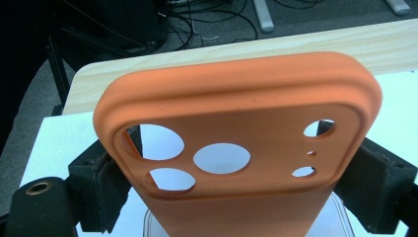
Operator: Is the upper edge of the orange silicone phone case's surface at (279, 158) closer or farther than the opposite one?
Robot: Closer.
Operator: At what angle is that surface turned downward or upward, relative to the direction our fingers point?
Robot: Down by 24 degrees.
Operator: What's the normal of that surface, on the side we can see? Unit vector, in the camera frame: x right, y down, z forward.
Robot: x=0.00, y=0.67, z=-0.74
